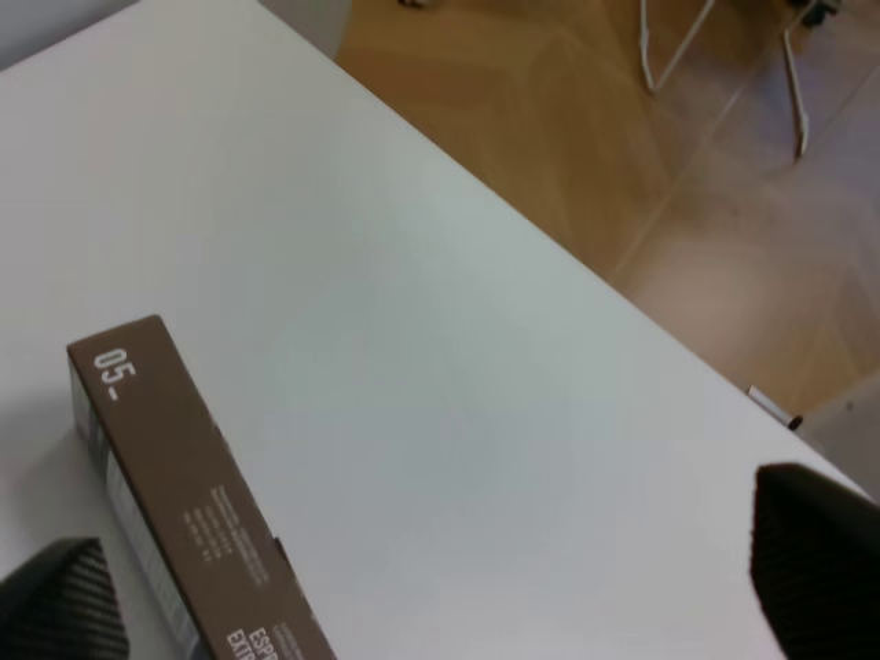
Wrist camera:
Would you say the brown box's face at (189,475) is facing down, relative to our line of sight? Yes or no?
no
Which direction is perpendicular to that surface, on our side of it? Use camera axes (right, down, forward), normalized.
(0.34, -0.47, -0.81)
